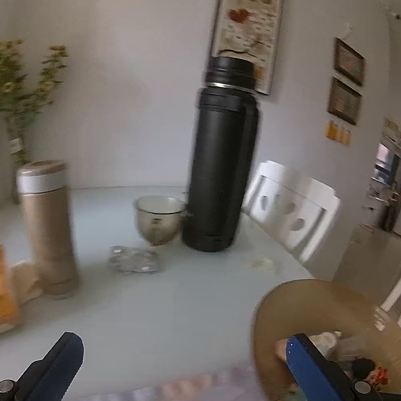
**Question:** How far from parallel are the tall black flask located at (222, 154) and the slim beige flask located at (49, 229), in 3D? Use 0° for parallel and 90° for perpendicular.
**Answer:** 2°.

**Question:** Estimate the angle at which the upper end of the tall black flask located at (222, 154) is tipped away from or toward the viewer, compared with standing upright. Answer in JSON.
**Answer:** {"direction": "none", "degrees": 0}

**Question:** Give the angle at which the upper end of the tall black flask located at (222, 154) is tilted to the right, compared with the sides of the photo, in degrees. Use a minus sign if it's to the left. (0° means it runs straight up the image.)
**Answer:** 7

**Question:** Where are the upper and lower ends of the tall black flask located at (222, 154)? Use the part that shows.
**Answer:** (232, 57) and (209, 252)

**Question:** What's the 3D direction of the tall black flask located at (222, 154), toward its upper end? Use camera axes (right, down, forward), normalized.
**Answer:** (0.11, -0.95, -0.30)

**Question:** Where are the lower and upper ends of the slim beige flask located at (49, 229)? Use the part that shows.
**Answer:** (62, 297) and (42, 160)

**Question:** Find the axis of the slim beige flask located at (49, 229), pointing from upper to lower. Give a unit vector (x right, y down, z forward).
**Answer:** (-0.14, 0.94, 0.30)

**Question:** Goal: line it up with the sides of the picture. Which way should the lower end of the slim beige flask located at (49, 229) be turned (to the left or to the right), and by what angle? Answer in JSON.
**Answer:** {"turn": "left", "degrees": 8}

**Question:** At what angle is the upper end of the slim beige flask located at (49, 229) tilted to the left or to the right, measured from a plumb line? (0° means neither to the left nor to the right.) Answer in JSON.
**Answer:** {"direction": "none", "degrees": 0}

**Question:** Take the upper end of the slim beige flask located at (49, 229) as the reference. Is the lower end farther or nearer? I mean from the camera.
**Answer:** Farther.

